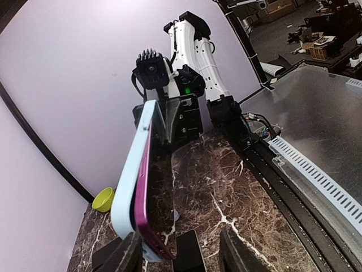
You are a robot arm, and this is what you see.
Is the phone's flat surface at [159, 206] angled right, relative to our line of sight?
Yes

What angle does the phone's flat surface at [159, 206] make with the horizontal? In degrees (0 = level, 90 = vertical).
77°

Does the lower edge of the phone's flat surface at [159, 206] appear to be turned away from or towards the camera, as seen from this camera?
Towards the camera

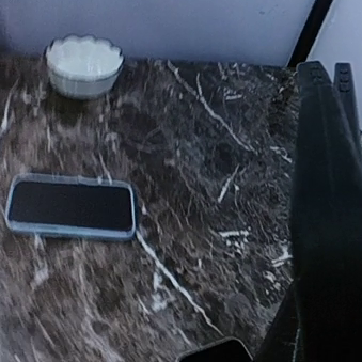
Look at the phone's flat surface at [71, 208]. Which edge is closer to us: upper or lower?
The lower edge

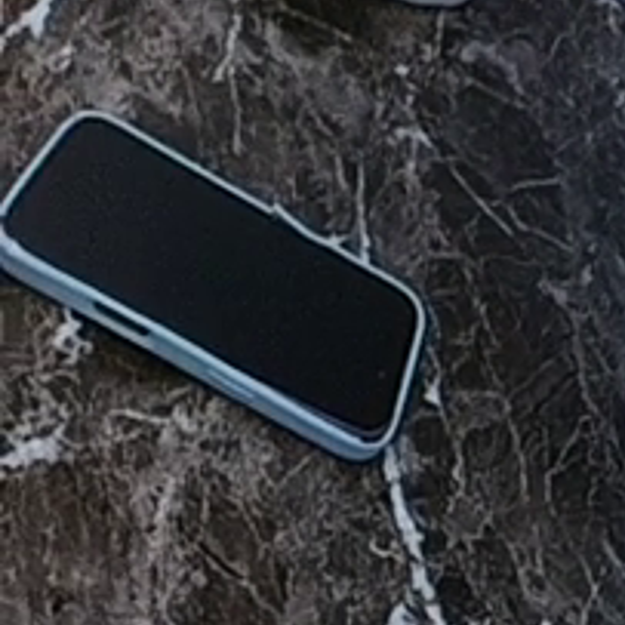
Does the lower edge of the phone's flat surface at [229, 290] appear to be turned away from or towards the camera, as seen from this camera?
Towards the camera

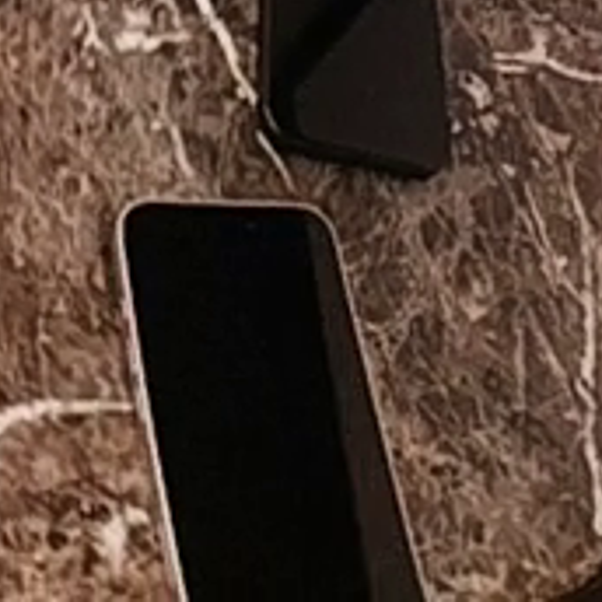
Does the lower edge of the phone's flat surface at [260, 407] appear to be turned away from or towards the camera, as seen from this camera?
Towards the camera

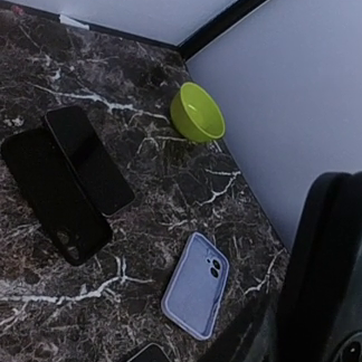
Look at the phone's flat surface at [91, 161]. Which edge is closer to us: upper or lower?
The lower edge

